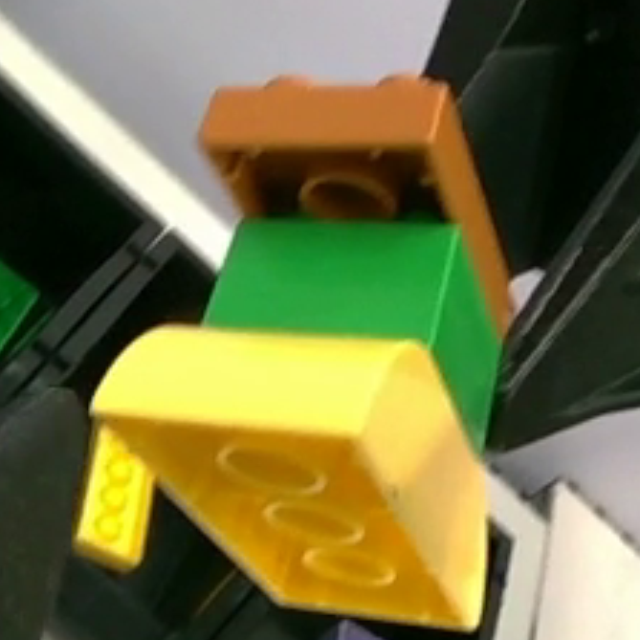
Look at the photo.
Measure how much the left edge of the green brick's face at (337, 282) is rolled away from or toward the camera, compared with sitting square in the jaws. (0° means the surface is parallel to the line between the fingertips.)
away from the camera by 15 degrees
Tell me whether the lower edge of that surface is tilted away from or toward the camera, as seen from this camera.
toward the camera
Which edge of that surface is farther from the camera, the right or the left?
the left edge
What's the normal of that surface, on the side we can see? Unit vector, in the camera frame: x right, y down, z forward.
x=-0.32, y=-0.49, z=-0.81
